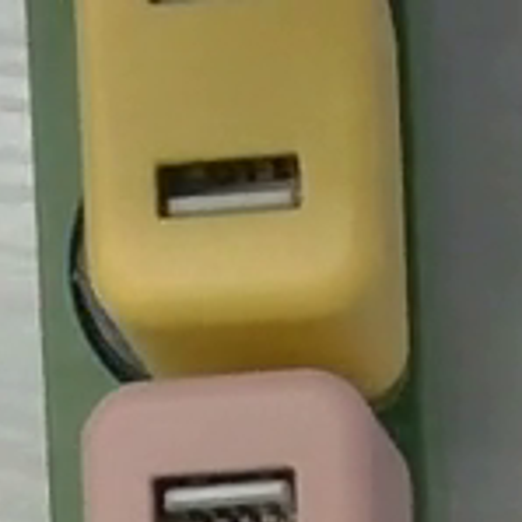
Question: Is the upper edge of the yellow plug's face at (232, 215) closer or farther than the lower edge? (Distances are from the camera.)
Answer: farther

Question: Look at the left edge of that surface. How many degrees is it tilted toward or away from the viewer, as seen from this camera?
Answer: 7 degrees away

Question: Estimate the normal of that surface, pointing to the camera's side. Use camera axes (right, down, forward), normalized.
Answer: x=-0.10, y=-0.28, z=-0.96

